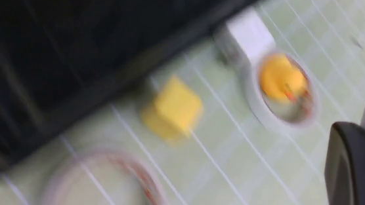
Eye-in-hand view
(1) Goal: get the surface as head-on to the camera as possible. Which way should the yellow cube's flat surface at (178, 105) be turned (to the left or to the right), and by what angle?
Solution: turn it left by 25°
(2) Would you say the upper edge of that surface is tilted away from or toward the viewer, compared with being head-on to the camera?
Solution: away
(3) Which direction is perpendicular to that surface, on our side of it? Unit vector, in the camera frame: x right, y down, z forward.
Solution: (0.42, -0.28, -0.86)
